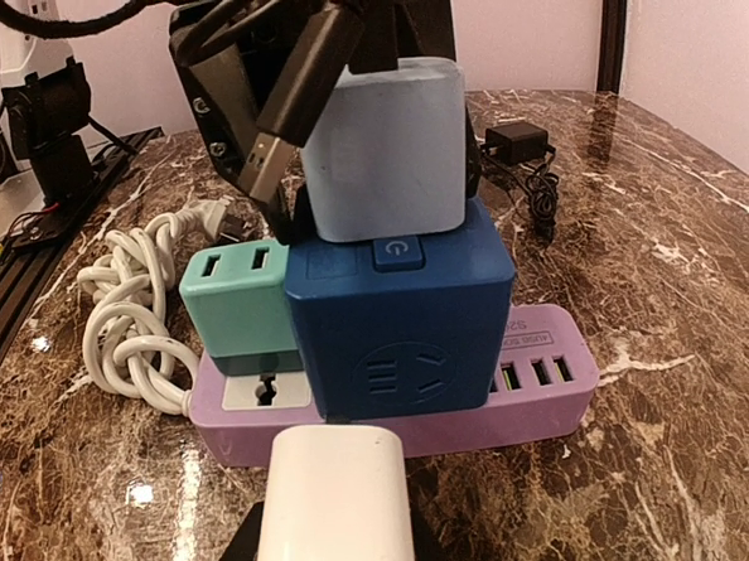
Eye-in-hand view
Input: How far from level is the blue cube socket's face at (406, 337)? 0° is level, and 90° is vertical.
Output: 90°
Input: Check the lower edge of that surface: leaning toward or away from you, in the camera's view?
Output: away
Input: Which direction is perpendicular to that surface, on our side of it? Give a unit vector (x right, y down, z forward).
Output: x=0.07, y=0.63, z=-0.77
